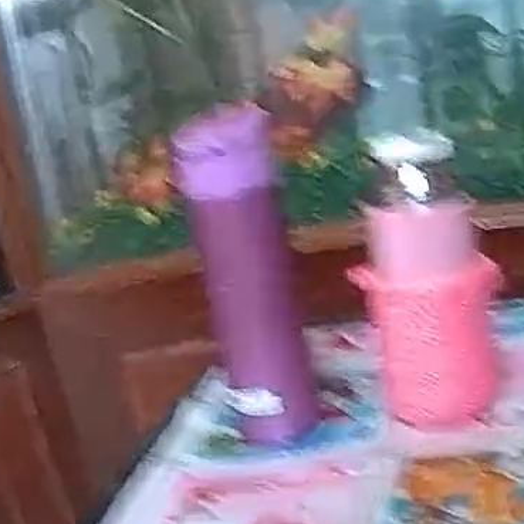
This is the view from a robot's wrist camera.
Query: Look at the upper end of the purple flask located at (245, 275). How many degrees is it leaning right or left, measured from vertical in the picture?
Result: 13 deg left.
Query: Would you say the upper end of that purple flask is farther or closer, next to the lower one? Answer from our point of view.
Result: Closer.
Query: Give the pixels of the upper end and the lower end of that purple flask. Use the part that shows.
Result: (207, 108) and (286, 442)
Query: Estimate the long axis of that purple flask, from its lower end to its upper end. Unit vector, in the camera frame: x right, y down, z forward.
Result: (-0.23, -0.96, -0.17)
